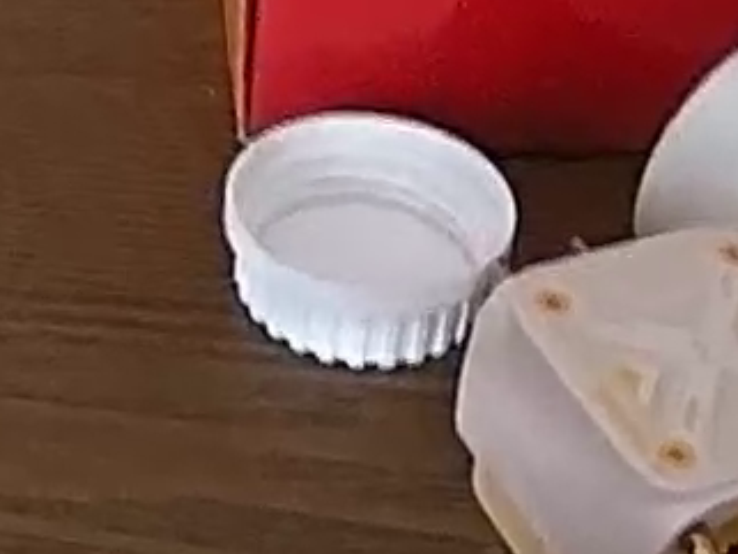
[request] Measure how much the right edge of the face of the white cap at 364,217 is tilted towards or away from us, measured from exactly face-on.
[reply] 7 deg away
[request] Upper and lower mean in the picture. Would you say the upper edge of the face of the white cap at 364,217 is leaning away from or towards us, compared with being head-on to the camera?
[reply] Away
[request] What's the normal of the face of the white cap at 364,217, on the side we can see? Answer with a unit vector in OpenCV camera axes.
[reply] (0.10, -0.61, -0.78)
